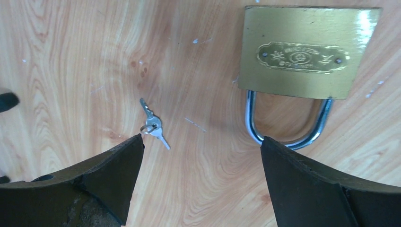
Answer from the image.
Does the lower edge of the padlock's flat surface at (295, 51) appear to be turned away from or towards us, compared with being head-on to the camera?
Away
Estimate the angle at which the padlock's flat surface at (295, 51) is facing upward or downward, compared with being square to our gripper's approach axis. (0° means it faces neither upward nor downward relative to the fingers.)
20 degrees up
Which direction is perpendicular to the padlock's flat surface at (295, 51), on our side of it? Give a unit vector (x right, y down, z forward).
(-0.32, 0.48, -0.82)
